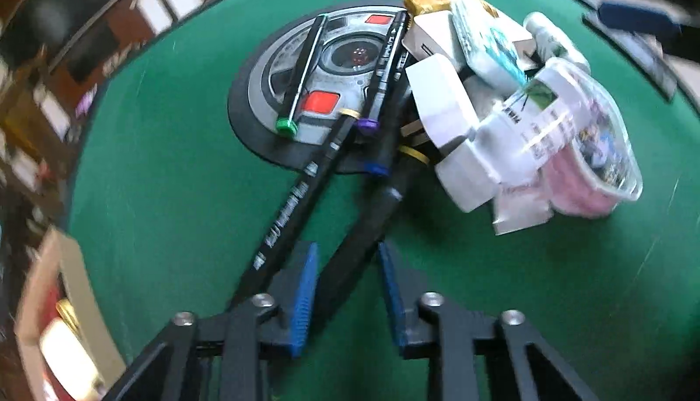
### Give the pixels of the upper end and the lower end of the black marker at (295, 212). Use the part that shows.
(356, 111) and (237, 313)

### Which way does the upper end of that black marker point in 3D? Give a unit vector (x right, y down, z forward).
[0.45, -0.84, 0.31]

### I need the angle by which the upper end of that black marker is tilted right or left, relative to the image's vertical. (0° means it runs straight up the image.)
31 deg right

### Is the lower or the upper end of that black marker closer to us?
the lower end

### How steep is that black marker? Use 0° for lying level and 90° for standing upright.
1 deg

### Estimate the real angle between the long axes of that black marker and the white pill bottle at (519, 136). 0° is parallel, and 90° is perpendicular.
52 deg

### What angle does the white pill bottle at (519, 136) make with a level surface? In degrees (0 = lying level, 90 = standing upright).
35 deg

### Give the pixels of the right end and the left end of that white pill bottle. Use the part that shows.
(582, 73) and (449, 195)

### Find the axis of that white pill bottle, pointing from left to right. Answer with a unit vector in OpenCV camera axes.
[0.64, -0.57, -0.51]

